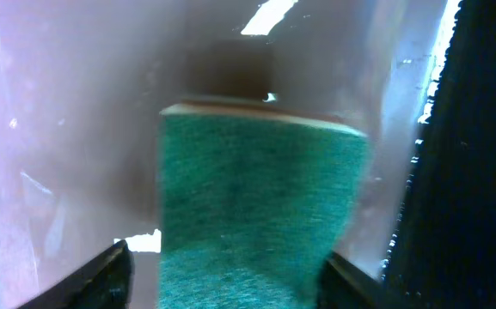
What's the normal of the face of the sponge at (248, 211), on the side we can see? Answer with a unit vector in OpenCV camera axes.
x=0.07, y=0.28, z=-0.96
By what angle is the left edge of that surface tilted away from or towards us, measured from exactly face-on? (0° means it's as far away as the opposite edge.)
towards us by 4 degrees
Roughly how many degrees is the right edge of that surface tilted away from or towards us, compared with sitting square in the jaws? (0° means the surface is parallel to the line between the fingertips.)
towards us by 2 degrees
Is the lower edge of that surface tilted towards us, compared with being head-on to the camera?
no
